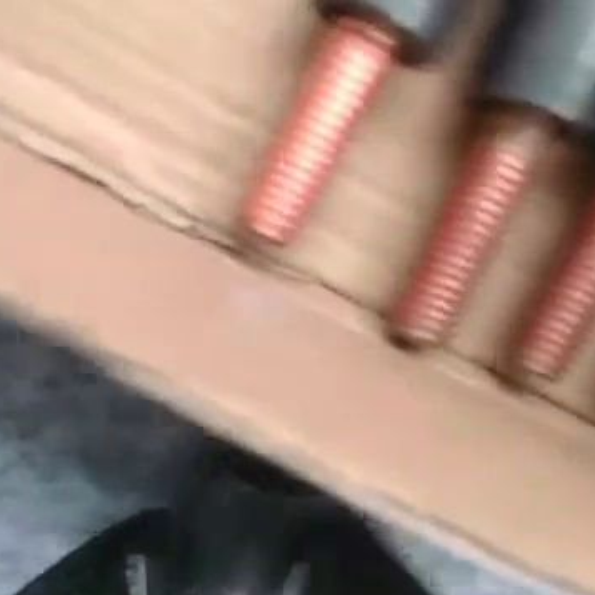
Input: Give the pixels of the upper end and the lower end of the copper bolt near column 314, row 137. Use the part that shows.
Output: column 373, row 23 and column 261, row 240
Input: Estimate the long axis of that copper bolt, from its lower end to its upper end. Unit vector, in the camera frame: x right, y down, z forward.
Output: (0.47, -0.88, -0.07)
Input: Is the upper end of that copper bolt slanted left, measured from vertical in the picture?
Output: nope
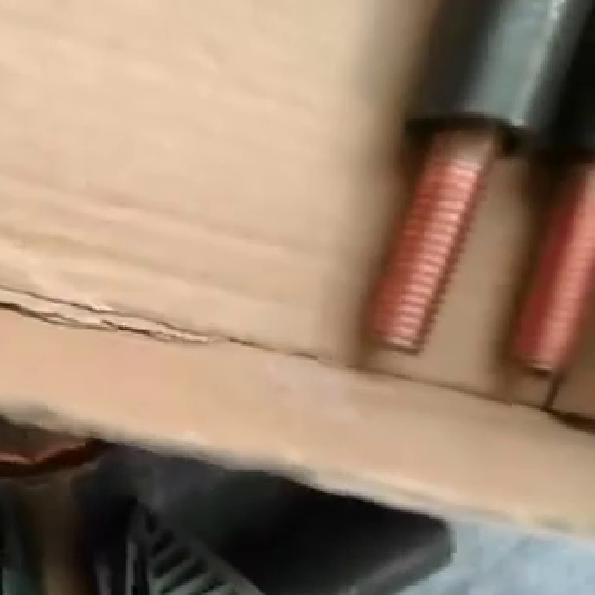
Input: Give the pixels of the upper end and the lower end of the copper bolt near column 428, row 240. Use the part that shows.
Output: column 473, row 124 and column 385, row 346
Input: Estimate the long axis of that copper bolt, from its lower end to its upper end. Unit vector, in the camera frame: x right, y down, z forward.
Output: (0.32, -0.95, 0.03)
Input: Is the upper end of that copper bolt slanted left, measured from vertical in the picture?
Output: nope
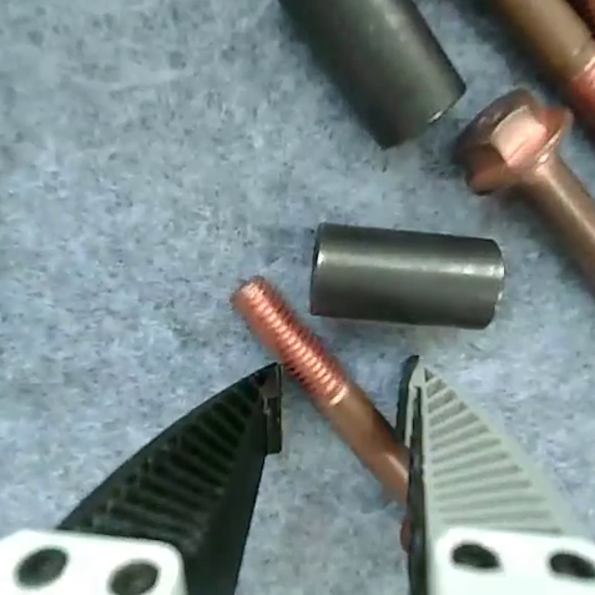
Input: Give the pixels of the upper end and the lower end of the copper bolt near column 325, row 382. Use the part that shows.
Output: column 240, row 283 and column 416, row 491
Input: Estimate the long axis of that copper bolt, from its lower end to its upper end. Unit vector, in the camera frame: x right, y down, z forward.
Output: (-0.63, -0.76, -0.18)
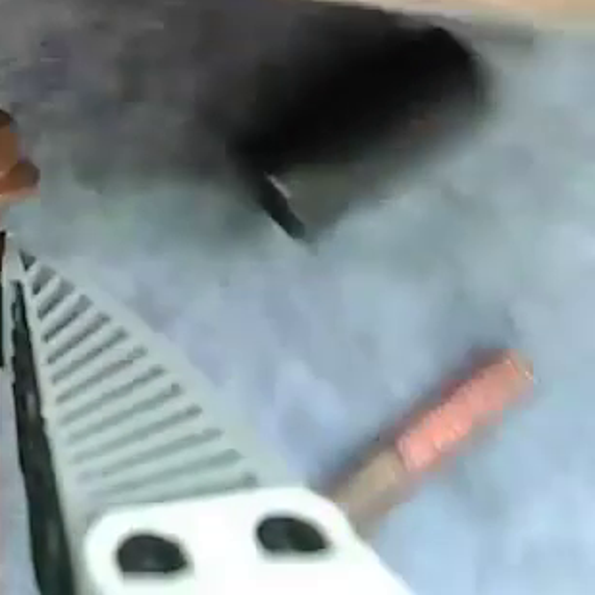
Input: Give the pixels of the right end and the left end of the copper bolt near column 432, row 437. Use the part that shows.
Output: column 524, row 359 and column 342, row 512
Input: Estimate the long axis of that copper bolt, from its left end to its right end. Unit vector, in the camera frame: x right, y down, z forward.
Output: (0.74, -0.67, 0.06)
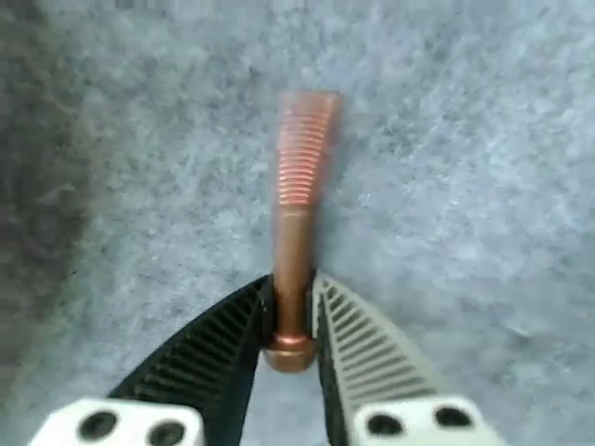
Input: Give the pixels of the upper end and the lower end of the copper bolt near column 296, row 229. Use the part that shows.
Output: column 307, row 90 and column 285, row 371
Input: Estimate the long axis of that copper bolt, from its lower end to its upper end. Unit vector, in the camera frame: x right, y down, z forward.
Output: (0.07, -0.92, -0.38)
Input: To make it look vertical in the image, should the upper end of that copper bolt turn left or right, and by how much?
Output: turn it left by 5 degrees
